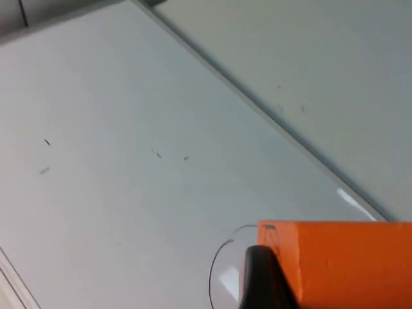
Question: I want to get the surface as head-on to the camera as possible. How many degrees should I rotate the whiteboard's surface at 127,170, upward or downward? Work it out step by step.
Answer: Normal (right, down, forward): [0.14, -0.58, -0.80]
Result: turn it 33 degrees down

